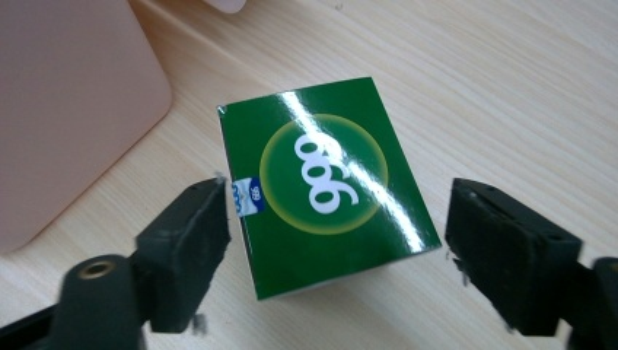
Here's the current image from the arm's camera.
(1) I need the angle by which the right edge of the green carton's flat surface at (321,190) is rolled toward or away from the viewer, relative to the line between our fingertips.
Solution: Away from the viewer by 3 degrees
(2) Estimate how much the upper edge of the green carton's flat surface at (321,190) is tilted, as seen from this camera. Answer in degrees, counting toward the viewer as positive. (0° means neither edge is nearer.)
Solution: -19
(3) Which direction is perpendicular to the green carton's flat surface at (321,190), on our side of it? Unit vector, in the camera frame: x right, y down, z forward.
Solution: x=0.06, y=-0.37, z=-0.93
